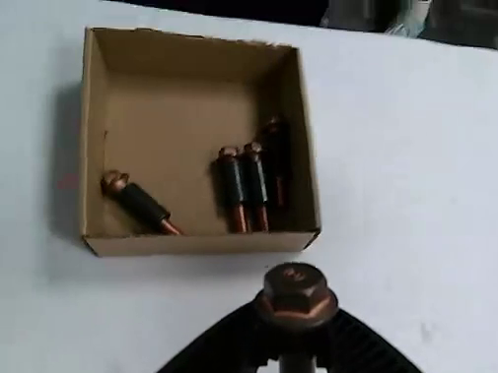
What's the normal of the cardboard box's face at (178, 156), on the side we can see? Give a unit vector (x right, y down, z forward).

[0.11, -0.39, -0.92]

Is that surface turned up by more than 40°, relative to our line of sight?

no

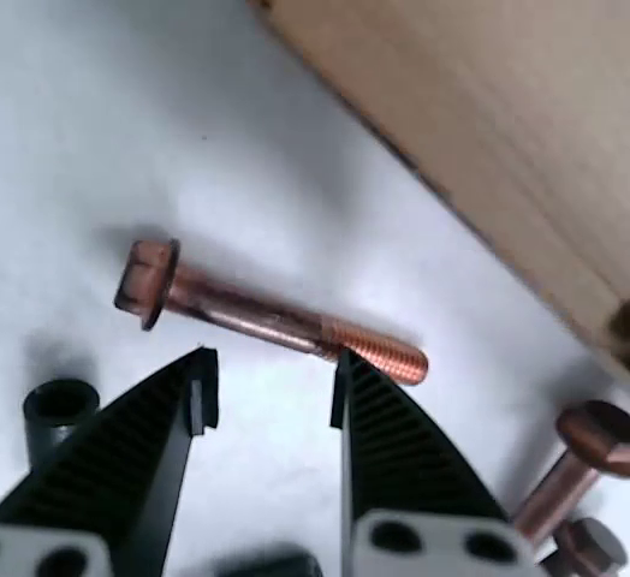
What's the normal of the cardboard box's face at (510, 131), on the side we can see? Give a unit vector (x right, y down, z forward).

[0.14, 0.38, -0.92]

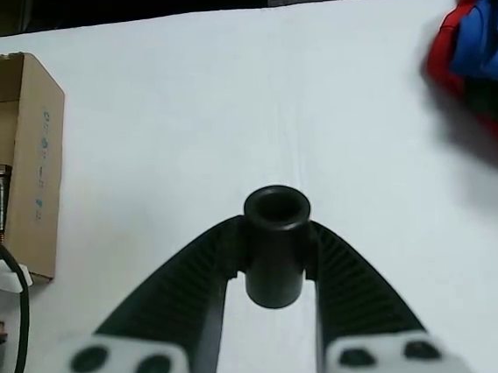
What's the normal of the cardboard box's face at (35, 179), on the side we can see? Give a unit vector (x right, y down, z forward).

[0.99, -0.14, -0.03]

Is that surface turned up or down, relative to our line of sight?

up

